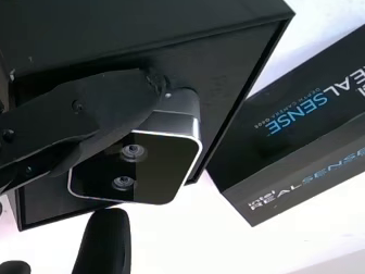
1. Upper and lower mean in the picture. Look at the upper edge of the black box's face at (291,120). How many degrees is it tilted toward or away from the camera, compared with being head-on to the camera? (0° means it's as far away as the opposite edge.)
20 degrees away from the camera
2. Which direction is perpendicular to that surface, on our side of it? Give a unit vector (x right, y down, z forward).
(-0.27, -0.32, -0.91)
